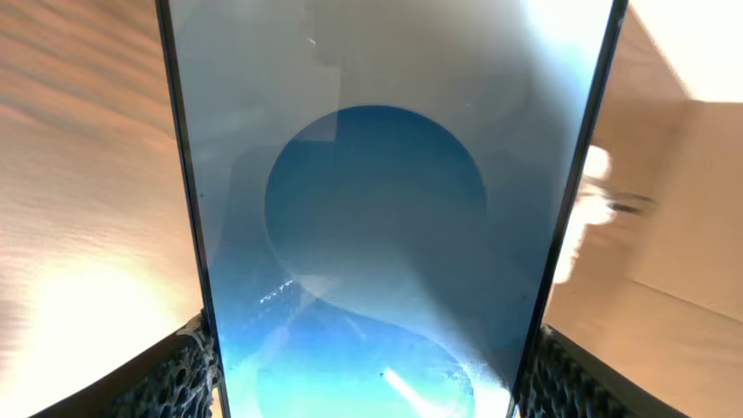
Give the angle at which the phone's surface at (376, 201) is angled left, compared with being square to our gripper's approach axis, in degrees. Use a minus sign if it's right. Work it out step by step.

Normal (right, down, forward): x=-0.01, y=0.36, z=-0.93
Fingers: x=0.01, y=-0.44, z=0.90
Result: 0

